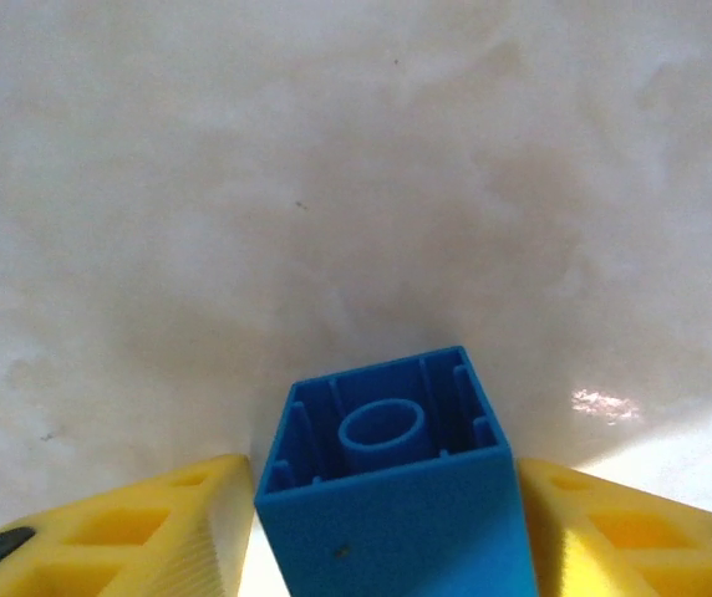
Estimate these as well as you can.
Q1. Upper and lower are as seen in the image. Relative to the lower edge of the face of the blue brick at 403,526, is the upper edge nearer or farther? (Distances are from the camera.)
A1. nearer

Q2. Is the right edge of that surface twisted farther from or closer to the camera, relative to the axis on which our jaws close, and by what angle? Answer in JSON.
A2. {"direction": "none", "degrees": 0}

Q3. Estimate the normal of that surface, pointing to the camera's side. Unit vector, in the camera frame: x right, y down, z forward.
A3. (-0.04, 0.24, -0.97)

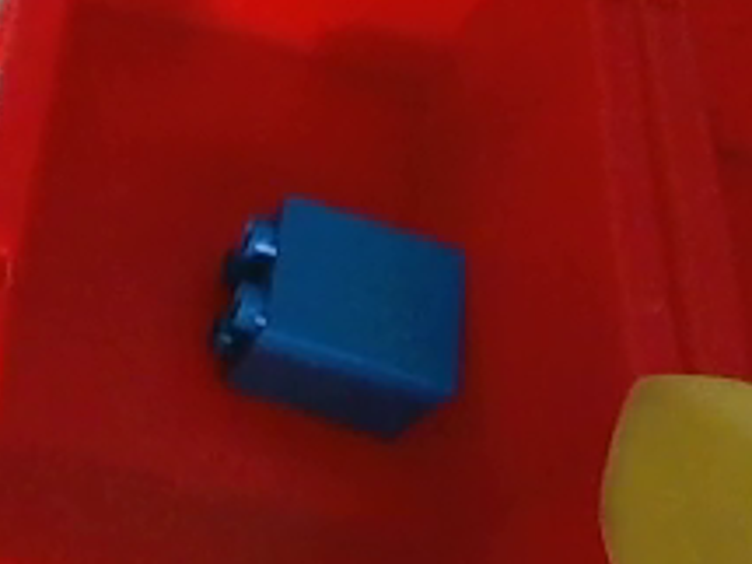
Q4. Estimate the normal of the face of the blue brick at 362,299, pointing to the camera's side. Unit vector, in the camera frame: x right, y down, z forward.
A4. (0.36, -0.34, -0.87)

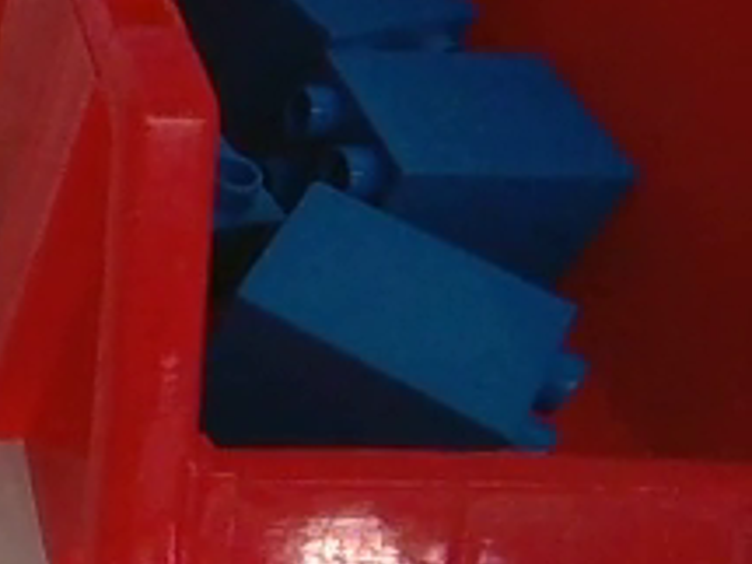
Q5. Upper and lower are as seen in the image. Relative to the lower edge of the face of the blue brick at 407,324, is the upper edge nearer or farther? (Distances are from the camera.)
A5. farther

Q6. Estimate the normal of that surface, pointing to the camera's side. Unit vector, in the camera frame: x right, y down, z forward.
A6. (0.41, -0.66, -0.63)

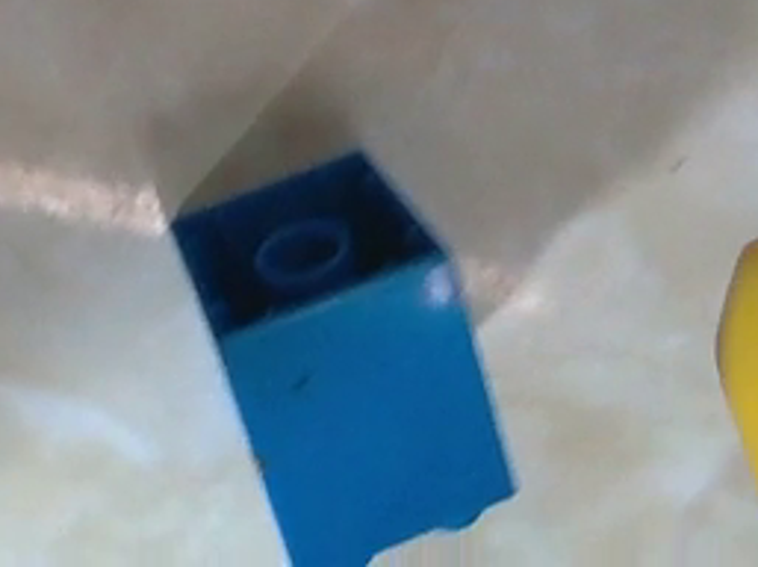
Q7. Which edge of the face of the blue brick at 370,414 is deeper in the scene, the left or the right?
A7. right

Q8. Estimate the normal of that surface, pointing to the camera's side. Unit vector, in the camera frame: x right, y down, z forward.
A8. (0.33, 0.46, -0.83)

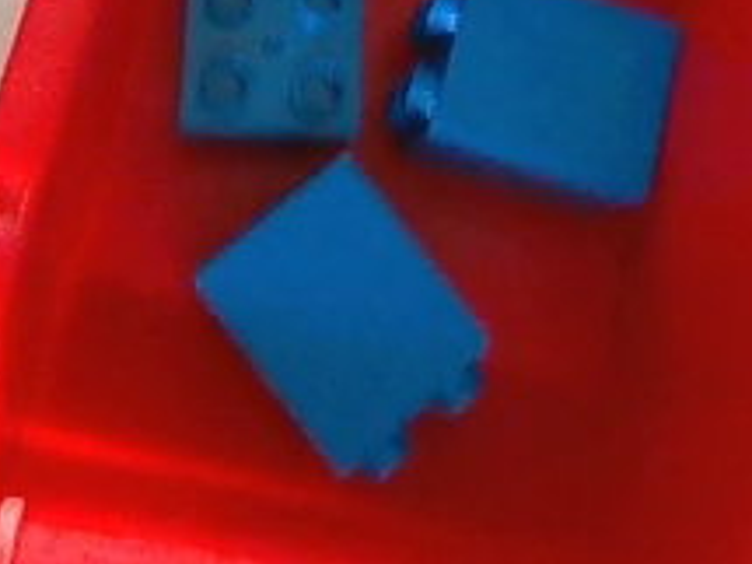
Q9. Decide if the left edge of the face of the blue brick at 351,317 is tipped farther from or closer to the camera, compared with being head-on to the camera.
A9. closer

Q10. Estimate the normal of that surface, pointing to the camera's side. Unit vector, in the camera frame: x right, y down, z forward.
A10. (0.16, -0.04, -0.99)

